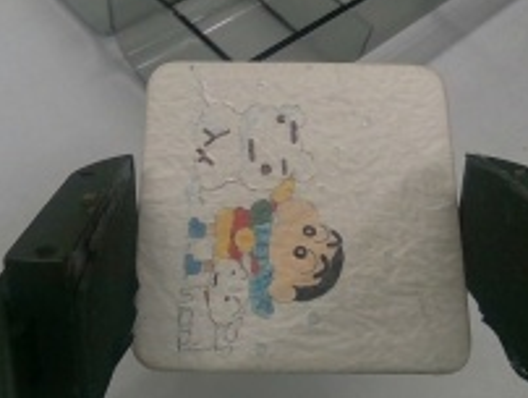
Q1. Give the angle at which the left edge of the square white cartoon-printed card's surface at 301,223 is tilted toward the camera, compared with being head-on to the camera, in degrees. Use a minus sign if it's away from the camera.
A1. 5

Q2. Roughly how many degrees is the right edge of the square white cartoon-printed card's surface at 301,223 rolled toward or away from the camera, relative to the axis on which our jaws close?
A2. toward the camera by 1°

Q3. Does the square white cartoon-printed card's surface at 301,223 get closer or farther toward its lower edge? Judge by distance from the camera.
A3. closer

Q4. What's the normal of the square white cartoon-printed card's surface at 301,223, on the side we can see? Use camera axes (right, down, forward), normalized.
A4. x=0.03, y=-0.27, z=-0.96

